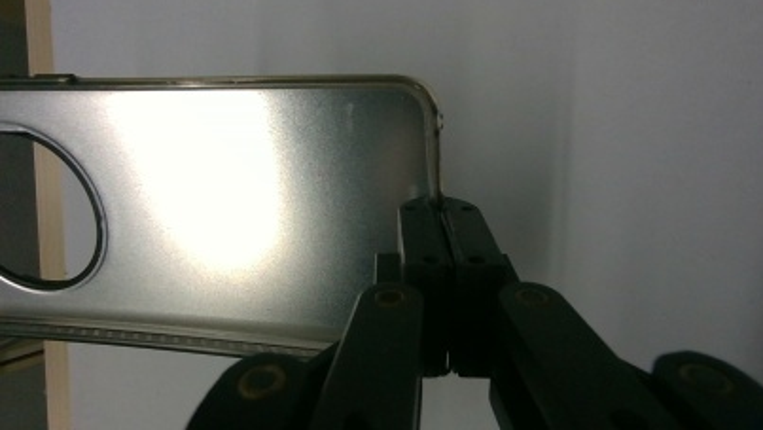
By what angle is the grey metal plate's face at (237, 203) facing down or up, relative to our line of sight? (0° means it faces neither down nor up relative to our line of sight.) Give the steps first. Normal (right, down, forward): (-0.21, 0.21, -0.95)
Result: 12 degrees down
